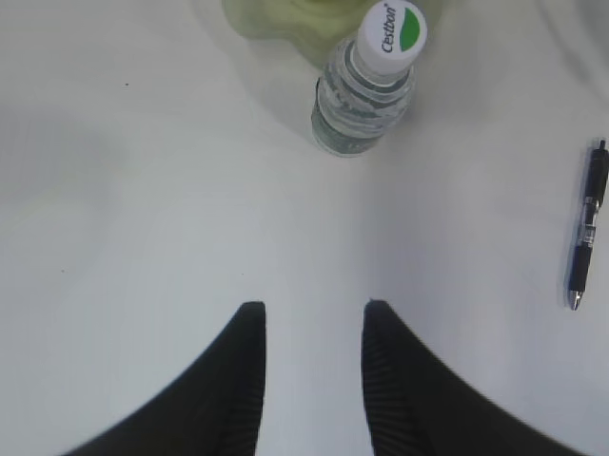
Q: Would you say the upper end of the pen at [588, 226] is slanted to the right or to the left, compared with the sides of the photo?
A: To the right.
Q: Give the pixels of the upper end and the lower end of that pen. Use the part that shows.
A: [603, 141] and [572, 309]
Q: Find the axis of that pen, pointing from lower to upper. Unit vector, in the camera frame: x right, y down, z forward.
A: (0.22, -0.98, 0.02)
